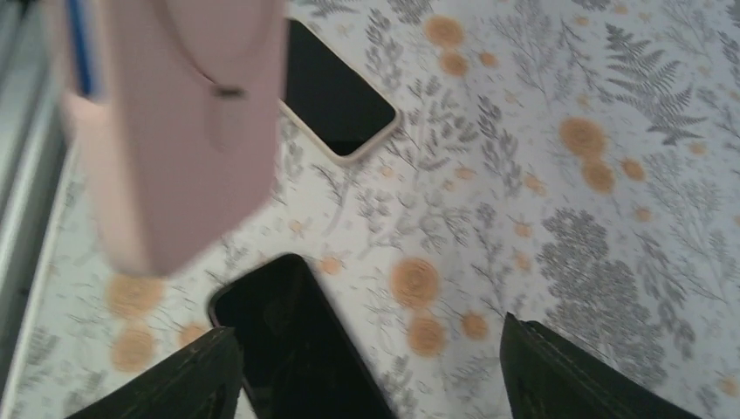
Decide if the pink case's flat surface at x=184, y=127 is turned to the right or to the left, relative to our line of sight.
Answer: To the right
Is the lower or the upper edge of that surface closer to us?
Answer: The upper edge
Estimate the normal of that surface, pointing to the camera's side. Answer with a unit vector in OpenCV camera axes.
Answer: [0.96, 0.20, -0.22]
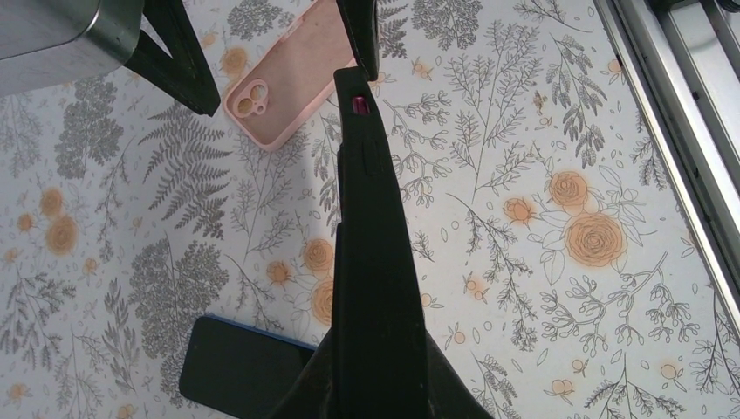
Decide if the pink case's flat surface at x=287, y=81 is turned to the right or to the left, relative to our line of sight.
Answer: To the left
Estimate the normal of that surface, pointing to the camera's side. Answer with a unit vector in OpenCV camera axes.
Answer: [-0.25, -0.17, -0.95]
